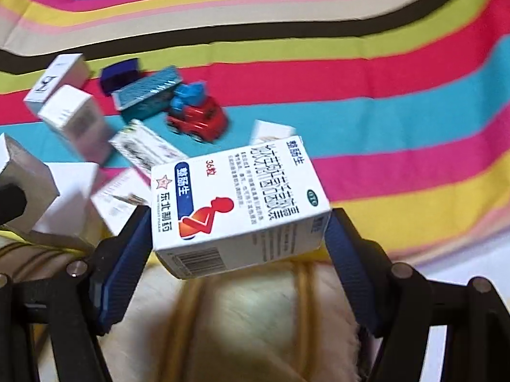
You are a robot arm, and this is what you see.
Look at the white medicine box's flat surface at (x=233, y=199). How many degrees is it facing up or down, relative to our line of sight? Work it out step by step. Normal (right, down, forward): x=-0.06, y=-0.54, z=-0.84
Result: 31° up
